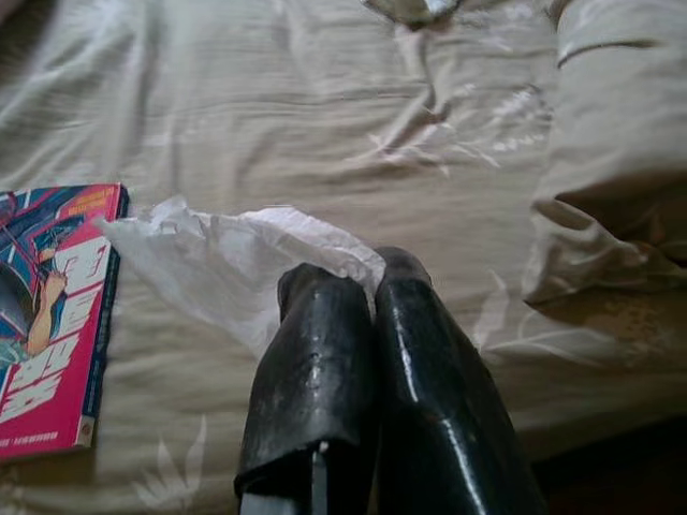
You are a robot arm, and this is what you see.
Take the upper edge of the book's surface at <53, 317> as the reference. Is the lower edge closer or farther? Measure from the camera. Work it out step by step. Normal (right, down, forward): (0.06, -0.54, -0.84)
Result: Closer.
